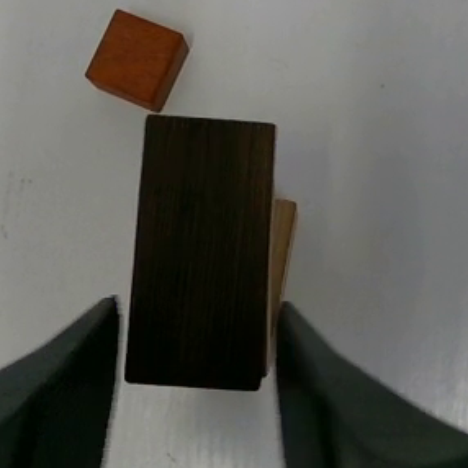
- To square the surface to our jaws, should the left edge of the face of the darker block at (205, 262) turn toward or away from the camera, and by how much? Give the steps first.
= Normal (right, down, forward): (0.03, -0.12, -0.99)
Line between the fingertips: (1.00, 0.01, 0.01)
Result: turn it away from the camera by 1°
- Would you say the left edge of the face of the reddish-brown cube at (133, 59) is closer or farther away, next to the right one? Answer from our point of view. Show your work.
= Normal (right, down, forward): (-0.09, -0.12, -0.99)
Result: farther away
